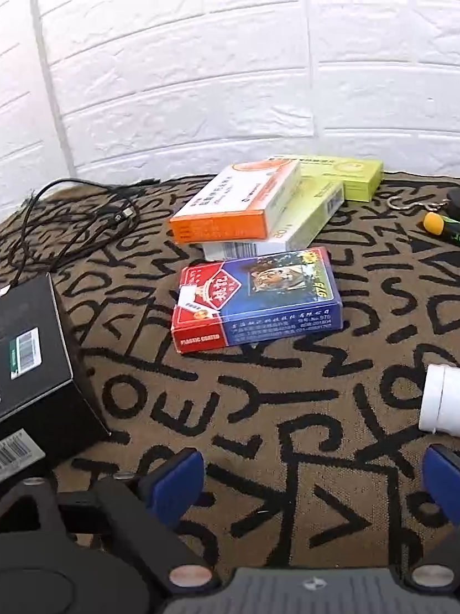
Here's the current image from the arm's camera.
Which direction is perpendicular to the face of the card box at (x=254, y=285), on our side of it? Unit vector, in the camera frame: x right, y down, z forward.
[-0.20, -0.79, -0.58]
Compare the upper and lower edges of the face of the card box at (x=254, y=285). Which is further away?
upper
